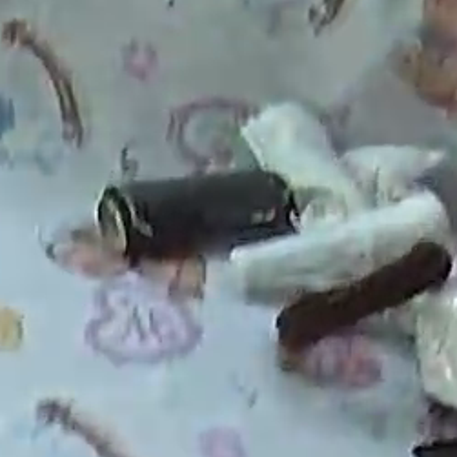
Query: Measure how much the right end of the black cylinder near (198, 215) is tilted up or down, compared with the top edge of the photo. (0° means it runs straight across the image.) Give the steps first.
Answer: Ends: right (297, 202); left (99, 230)
Result: 8° up
